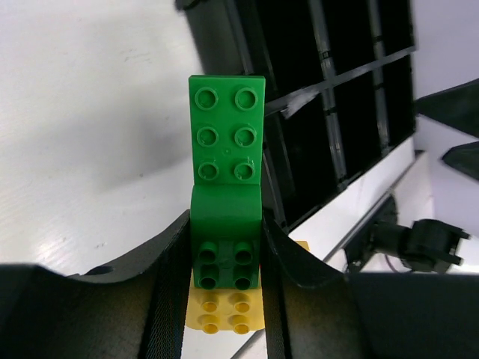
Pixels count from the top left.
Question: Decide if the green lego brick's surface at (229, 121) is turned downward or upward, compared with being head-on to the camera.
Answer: Down.

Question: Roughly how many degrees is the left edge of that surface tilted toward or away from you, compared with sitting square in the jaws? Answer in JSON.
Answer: {"direction": "toward", "degrees": 4}

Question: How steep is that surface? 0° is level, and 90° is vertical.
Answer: 38 deg.

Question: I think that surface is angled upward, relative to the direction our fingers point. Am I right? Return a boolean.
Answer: True

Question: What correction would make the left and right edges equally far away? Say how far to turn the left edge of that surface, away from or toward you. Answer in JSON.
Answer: {"turn": "away", "degrees": 1}

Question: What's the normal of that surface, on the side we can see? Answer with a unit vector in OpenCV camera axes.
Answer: x=0.05, y=0.42, z=-0.91

